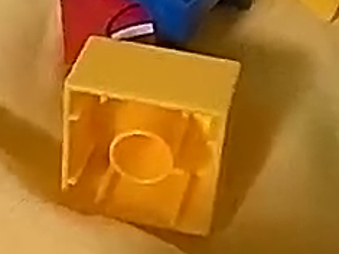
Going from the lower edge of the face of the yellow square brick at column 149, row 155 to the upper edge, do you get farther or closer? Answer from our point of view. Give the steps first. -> Normal (right, down, forward): [-0.20, 0.52, -0.83]
Result: closer
